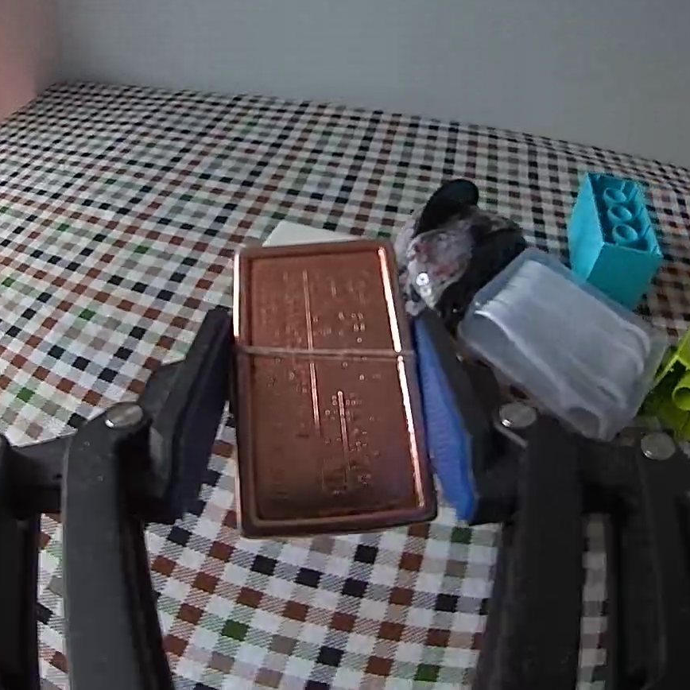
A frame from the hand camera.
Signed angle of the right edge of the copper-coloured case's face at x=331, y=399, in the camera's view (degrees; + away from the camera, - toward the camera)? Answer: 0
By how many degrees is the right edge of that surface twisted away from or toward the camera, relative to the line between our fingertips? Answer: 2 deg toward.
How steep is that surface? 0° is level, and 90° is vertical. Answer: 16 deg.
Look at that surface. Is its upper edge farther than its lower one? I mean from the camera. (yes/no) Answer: Yes.
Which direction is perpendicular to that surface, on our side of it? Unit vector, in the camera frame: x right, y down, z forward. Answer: [0.02, -0.37, -0.93]
